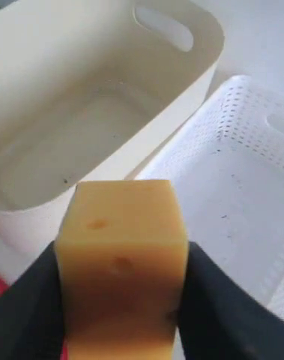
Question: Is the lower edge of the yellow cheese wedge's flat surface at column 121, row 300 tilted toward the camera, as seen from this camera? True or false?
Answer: False

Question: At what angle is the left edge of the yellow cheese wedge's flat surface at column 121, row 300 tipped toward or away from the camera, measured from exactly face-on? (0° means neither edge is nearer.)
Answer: 4° toward

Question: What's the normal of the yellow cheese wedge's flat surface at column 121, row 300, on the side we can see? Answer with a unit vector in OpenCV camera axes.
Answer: x=0.09, y=0.52, z=-0.85

